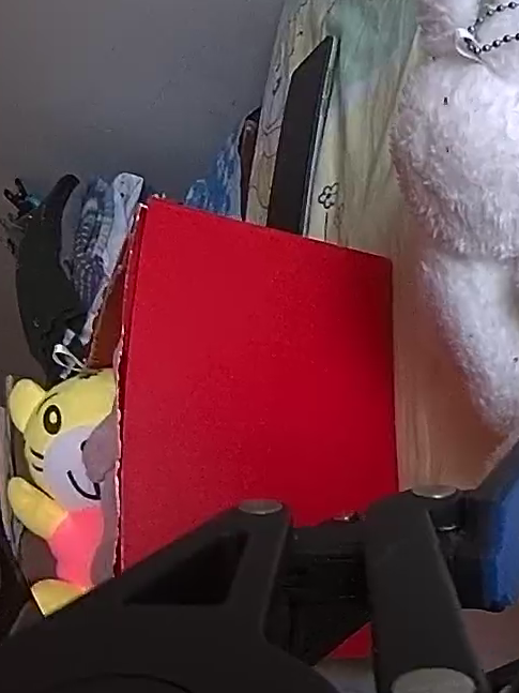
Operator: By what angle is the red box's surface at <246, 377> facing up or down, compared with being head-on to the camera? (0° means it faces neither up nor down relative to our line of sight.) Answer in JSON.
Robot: {"direction": "up", "degrees": 16}
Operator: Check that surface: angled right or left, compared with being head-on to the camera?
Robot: Right
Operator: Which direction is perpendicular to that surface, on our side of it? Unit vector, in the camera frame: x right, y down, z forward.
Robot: (0.34, -0.29, -0.89)
